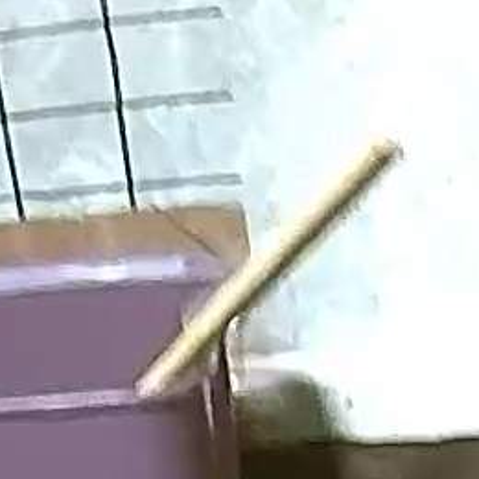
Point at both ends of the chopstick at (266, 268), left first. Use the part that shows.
(139, 397) and (395, 143)
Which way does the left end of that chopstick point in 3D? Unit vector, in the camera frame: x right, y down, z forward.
[-0.50, 0.55, 0.66]
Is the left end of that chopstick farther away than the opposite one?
Yes
